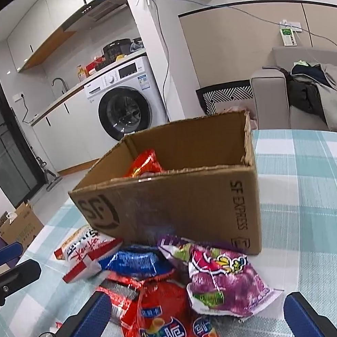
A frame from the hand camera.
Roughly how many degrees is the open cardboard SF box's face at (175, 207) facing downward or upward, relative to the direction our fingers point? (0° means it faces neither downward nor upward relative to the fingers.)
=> 35° downward
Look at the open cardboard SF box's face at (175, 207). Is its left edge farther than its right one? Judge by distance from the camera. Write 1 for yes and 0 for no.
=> 1
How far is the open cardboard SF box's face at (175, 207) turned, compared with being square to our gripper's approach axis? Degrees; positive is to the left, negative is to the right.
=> 18
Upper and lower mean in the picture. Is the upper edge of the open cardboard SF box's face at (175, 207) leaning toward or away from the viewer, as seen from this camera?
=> toward the viewer
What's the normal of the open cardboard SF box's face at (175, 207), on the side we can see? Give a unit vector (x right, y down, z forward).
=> x=-0.35, y=0.51, z=-0.78
